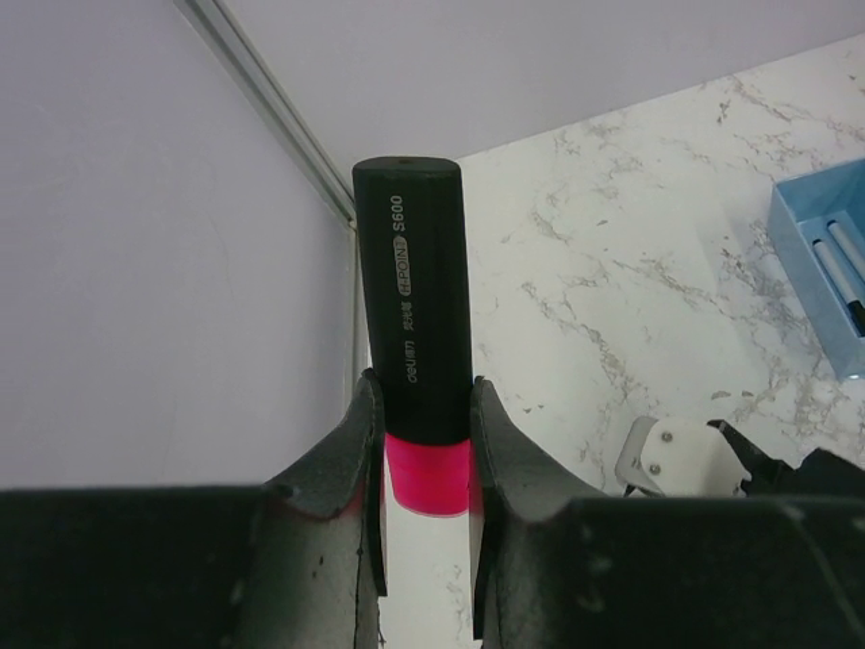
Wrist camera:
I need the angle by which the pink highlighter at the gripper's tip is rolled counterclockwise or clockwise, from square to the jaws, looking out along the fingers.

3 deg counterclockwise.

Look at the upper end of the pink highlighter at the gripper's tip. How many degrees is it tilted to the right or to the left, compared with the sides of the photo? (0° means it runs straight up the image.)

5 deg to the left.

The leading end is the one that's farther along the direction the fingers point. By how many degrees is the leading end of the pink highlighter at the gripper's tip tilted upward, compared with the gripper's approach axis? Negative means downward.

66

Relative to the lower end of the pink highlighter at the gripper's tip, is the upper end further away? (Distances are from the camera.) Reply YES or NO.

NO

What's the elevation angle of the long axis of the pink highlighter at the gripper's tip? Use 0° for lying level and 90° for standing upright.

53 deg.

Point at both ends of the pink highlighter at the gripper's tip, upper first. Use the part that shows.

(x=405, y=156) and (x=435, y=516)

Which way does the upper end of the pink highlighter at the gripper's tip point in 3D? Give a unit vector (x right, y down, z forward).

x=-0.06, y=-0.90, z=-0.44

